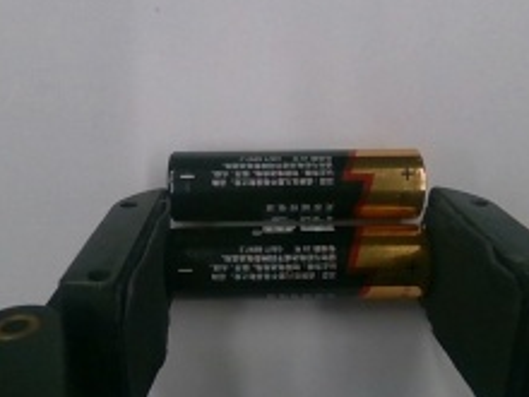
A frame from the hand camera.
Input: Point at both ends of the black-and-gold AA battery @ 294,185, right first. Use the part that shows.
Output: 424,184 and 169,187
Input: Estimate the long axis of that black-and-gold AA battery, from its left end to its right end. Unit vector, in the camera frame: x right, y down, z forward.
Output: [1.00, -0.01, 0.01]
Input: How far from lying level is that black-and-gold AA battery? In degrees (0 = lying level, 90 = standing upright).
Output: 0 degrees
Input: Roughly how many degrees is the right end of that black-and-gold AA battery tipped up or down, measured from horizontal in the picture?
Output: Up by 1 degree
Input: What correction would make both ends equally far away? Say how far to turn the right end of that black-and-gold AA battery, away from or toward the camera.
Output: Turn it toward the camera by 4 degrees
